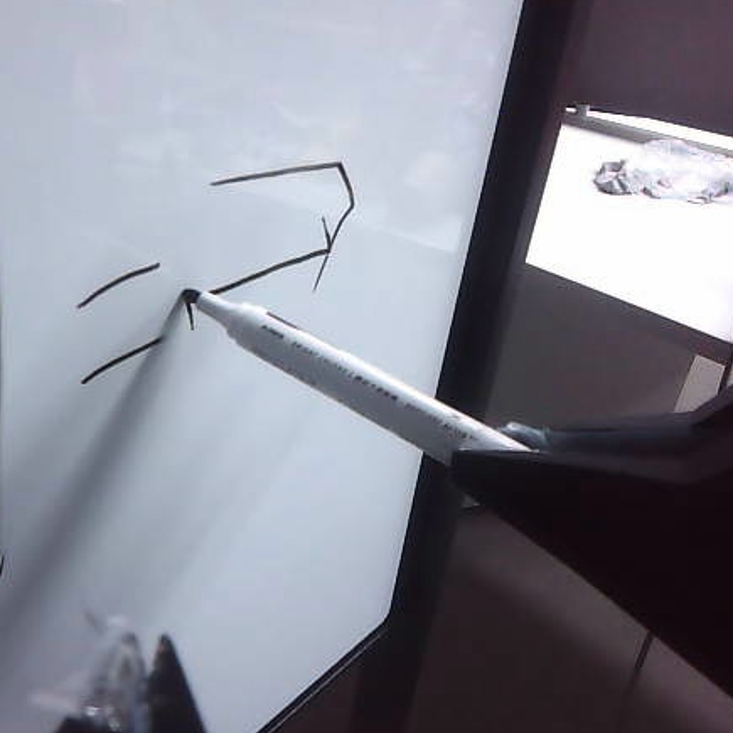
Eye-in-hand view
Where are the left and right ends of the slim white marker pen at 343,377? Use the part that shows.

186,291 and 515,471

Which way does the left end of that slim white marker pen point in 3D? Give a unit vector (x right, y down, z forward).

[-0.86, -0.47, 0.21]

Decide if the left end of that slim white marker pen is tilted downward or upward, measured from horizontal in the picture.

Upward.

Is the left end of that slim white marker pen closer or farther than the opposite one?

Farther.

